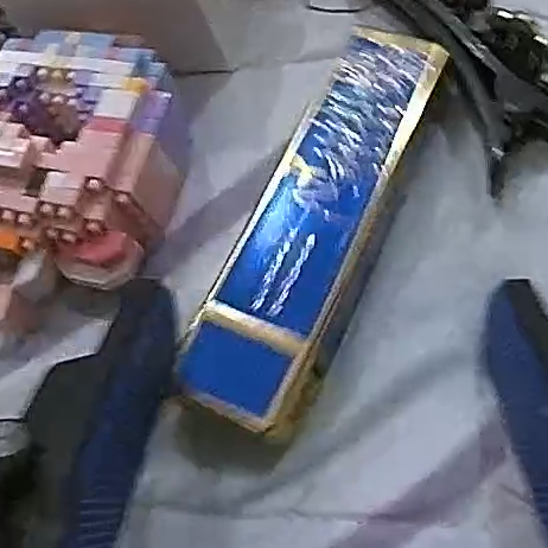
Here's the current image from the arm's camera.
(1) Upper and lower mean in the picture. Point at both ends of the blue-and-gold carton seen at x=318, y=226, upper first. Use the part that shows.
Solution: x=402, y=29 and x=232, y=421
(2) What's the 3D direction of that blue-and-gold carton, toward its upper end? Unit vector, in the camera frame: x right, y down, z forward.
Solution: x=0.39, y=-0.87, z=0.29
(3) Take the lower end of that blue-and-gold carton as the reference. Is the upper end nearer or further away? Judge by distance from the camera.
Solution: Further away
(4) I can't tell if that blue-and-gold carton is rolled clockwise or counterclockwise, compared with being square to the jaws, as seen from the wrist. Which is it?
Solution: Clockwise
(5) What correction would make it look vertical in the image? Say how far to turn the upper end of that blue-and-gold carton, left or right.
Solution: Turn it 23 deg left
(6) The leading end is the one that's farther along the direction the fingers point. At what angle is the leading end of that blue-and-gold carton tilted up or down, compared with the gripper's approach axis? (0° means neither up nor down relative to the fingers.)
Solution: 43 deg up
